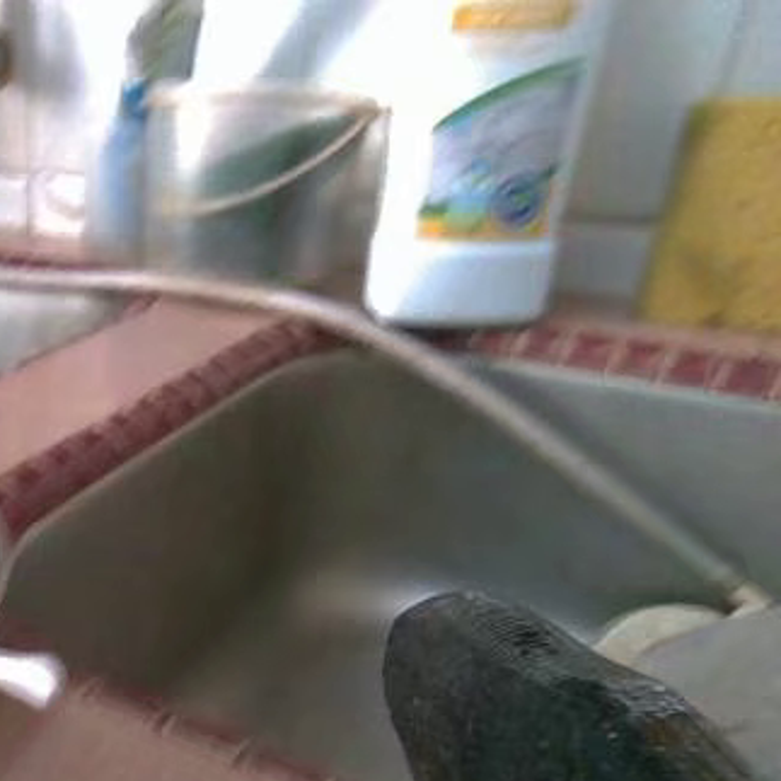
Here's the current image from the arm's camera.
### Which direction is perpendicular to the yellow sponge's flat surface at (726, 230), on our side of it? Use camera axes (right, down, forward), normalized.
(-0.31, 0.23, -0.92)

